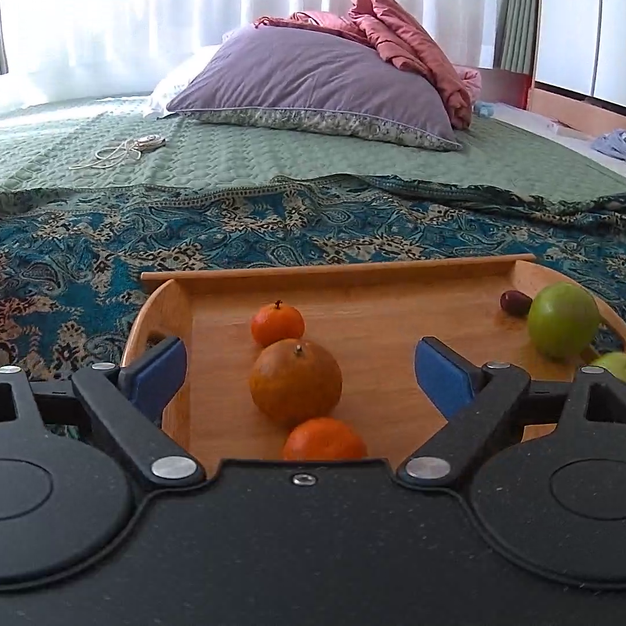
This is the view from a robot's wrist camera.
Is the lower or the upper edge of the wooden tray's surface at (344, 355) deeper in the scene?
The upper edge
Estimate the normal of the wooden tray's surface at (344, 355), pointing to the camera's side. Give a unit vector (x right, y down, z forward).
[0.06, -0.79, -0.61]
